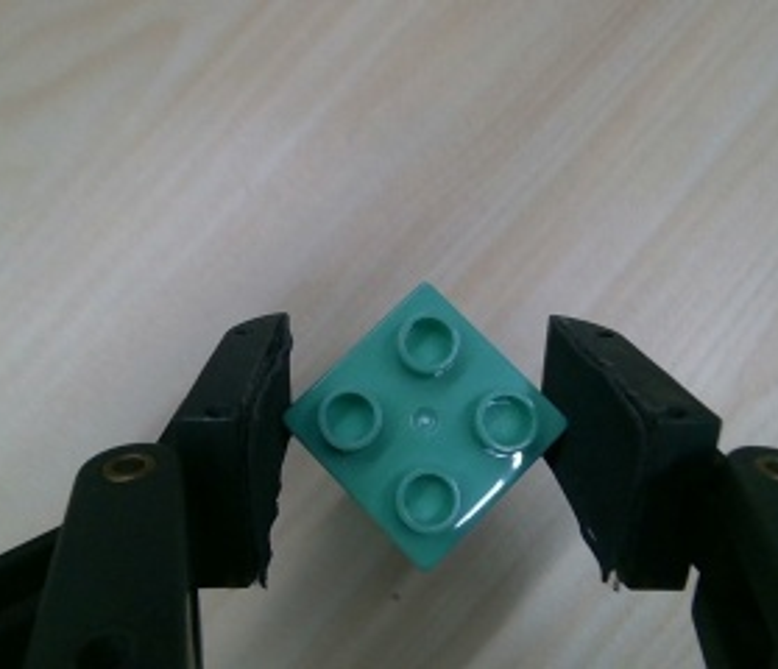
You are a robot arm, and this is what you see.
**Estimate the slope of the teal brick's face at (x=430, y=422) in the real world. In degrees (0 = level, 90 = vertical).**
3°

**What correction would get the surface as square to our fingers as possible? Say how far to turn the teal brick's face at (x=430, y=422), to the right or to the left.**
turn it 3° right

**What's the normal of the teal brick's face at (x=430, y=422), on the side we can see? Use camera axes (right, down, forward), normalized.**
(-0.01, -0.22, -0.98)

